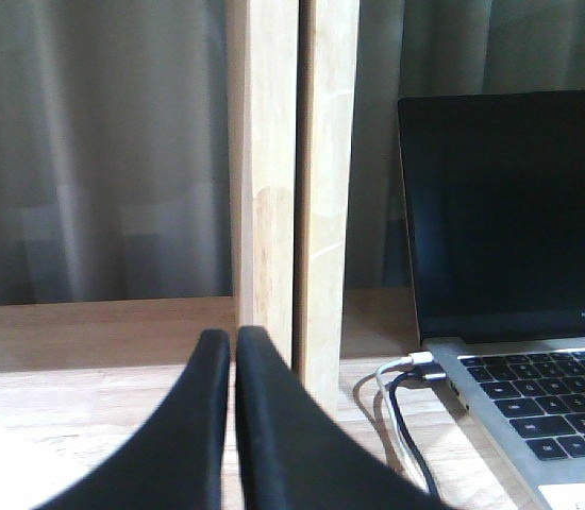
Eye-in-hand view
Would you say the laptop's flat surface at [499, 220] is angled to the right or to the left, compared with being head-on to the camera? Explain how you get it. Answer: Normal (right, down, forward): (0.15, -0.06, -0.99)
Result: right
